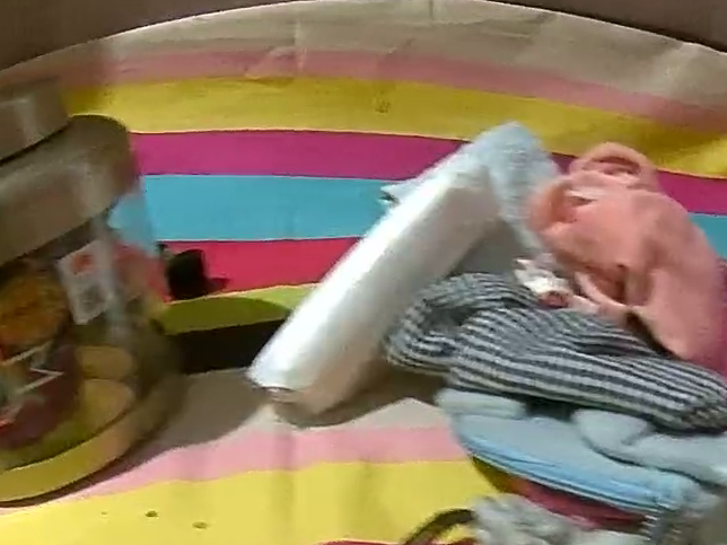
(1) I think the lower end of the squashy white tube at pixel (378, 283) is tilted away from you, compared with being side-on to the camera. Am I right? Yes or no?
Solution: No
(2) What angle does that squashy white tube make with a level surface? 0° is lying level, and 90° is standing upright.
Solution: 36 deg
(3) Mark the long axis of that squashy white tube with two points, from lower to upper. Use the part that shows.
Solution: (279, 404) and (484, 170)
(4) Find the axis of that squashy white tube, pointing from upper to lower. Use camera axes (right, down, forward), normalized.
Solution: x=-0.62, y=0.77, z=-0.15
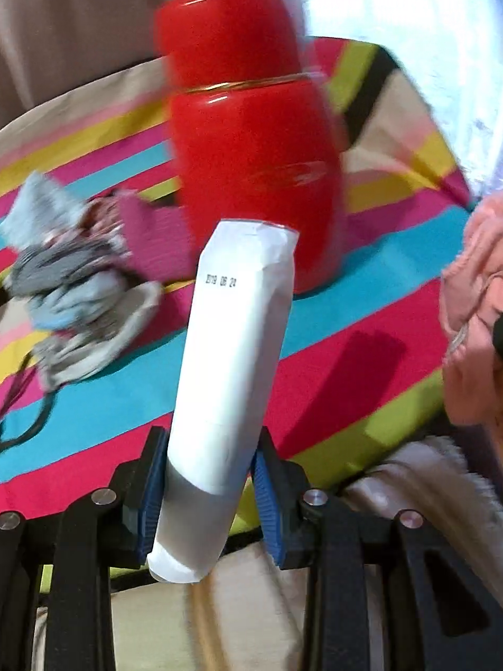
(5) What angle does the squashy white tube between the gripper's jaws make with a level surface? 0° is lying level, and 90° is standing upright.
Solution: 31 deg
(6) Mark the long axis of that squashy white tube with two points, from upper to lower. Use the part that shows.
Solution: (255, 220) and (182, 586)
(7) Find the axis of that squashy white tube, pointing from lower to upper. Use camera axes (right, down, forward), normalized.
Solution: x=0.19, y=-0.98, z=-0.03
